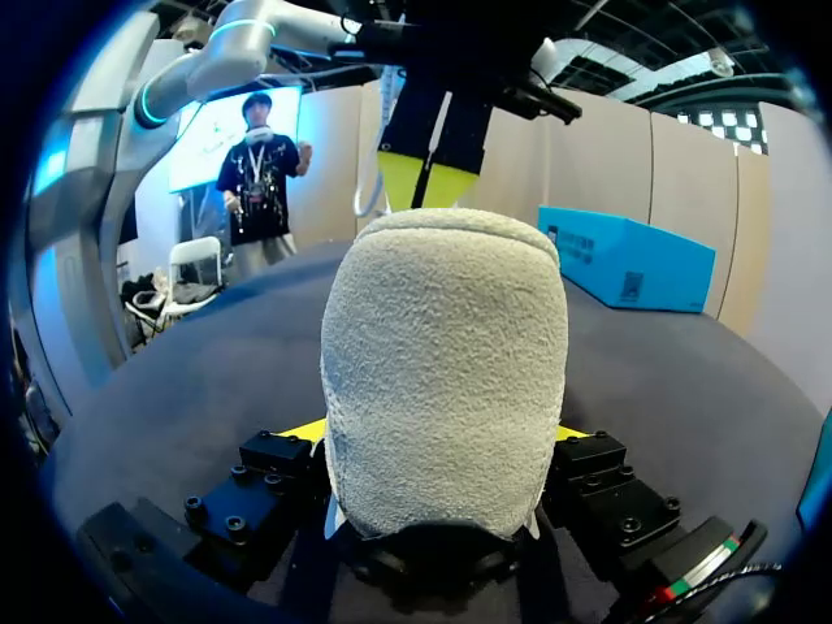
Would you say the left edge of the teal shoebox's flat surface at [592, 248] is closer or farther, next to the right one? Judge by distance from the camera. farther
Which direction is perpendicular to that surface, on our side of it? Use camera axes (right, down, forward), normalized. [-1.00, -0.03, 0.03]
